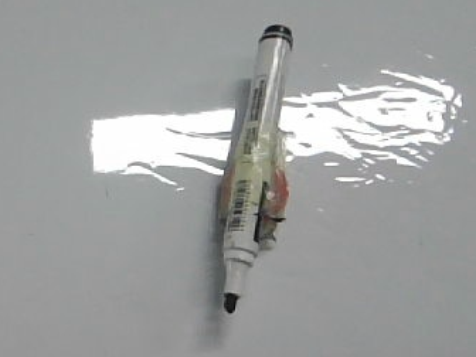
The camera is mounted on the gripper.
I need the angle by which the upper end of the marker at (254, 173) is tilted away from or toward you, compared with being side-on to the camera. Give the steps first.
Ends: upper (277, 24); lower (232, 313)
Axis, lower to upper (right, down, forward): (0.13, -0.91, 0.38)
Result: 24 degrees away

